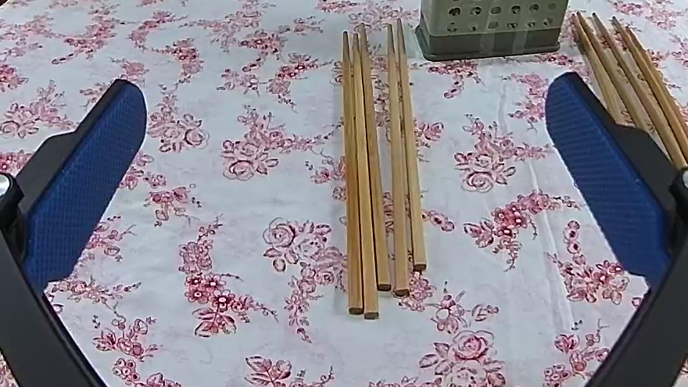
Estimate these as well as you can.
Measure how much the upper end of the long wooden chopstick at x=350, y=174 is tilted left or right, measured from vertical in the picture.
2° left
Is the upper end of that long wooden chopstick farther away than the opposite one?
Yes
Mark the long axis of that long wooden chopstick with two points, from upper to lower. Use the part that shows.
x=345, y=32 and x=355, y=314
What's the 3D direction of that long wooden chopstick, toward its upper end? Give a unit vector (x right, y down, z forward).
(-0.01, -0.76, 0.65)
